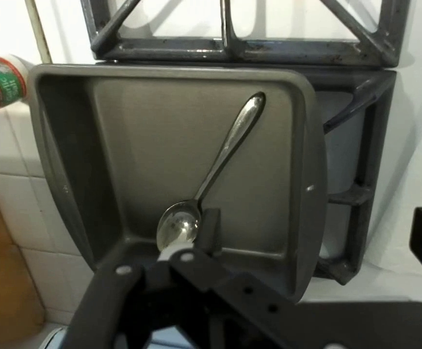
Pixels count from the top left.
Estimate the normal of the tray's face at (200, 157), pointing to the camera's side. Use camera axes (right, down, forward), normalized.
(-0.27, 0.50, -0.82)
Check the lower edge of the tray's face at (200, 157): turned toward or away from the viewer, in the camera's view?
Away from the viewer.
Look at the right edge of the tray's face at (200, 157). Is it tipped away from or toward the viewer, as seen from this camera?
Toward the viewer.
